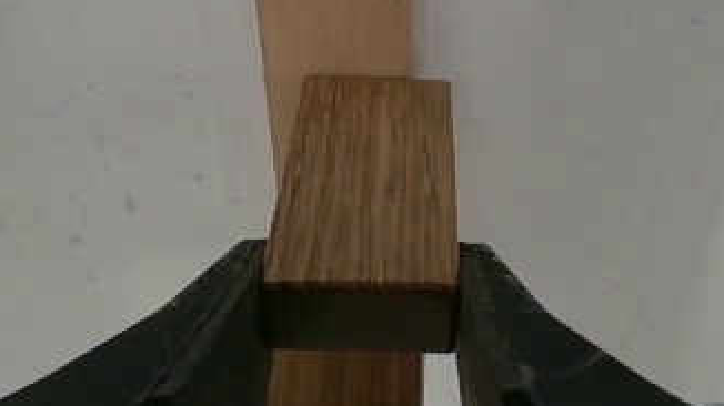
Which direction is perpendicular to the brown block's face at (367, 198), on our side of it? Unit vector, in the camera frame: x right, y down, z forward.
[-0.01, -0.76, -0.65]
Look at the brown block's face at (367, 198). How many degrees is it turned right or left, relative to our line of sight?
0 degrees
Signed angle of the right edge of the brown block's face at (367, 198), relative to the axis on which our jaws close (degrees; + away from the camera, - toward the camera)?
2
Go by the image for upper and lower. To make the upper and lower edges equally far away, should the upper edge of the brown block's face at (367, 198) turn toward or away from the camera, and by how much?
turn it toward the camera by 50 degrees
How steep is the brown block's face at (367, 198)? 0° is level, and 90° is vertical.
88 degrees
